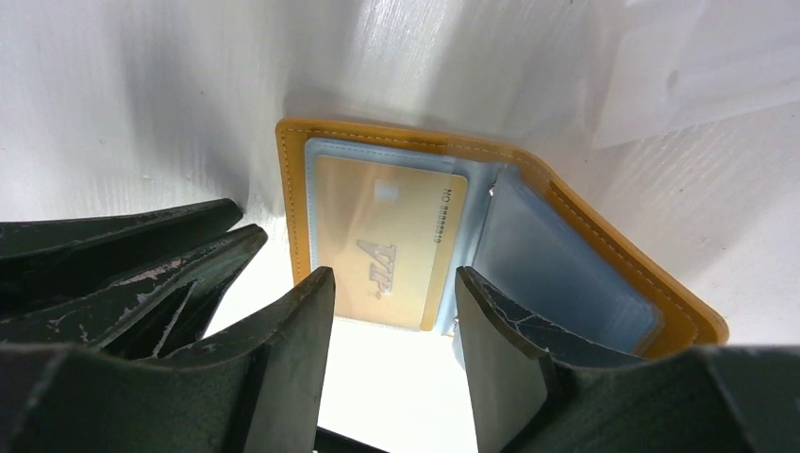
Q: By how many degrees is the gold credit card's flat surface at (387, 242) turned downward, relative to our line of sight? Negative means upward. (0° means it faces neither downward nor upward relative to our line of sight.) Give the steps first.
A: Normal (right, down, forward): (-0.15, 0.61, -0.78)
Result: 40
